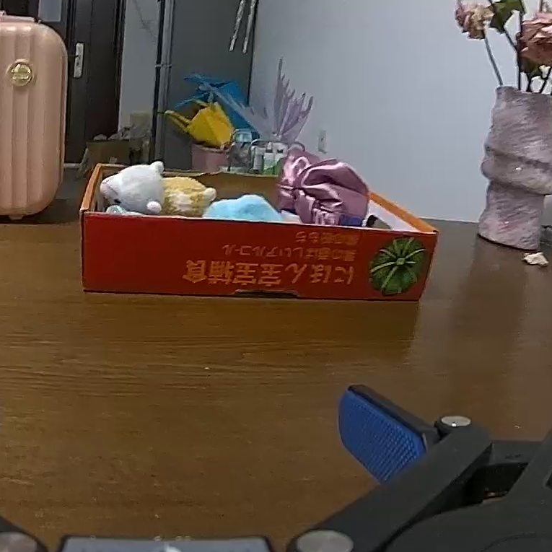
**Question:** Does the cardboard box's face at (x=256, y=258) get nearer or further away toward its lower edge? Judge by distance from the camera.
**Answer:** Further away

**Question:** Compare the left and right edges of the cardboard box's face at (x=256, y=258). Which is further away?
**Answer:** Right

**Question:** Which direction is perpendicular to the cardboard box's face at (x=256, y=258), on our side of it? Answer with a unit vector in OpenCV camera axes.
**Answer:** [0.24, 0.42, -0.87]

